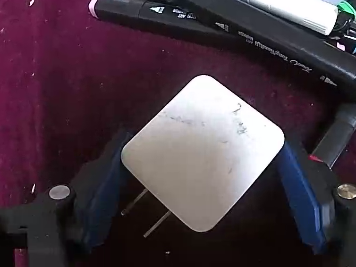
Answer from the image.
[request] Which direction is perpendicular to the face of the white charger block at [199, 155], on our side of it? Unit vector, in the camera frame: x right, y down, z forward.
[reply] [-0.11, -0.27, -0.96]
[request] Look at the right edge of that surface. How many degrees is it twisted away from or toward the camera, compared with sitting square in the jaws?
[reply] toward by 3 degrees
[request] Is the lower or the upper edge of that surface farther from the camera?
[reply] upper
